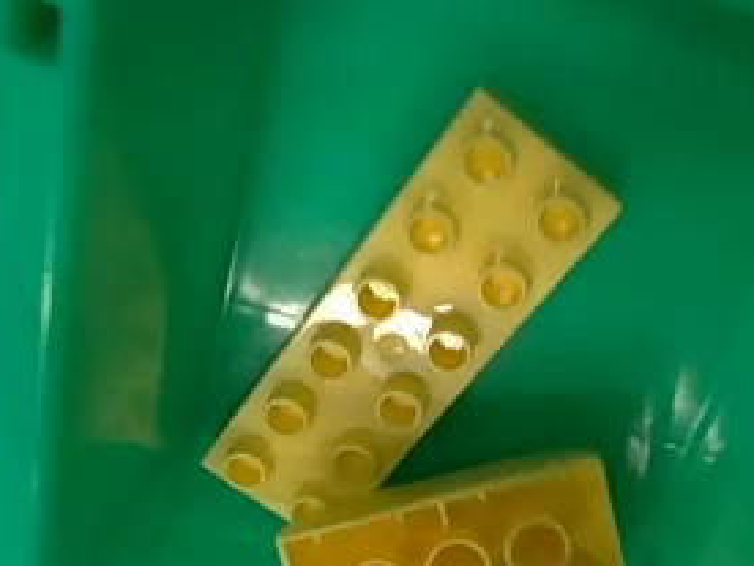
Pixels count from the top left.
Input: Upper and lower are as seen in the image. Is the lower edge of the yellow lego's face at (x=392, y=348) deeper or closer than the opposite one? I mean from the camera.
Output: Deeper
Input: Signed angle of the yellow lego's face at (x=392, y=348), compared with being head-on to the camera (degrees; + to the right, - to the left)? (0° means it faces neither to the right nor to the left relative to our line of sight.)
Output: -7
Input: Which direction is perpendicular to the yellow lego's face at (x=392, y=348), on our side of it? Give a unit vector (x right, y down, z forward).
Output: x=-0.12, y=0.36, z=-0.93
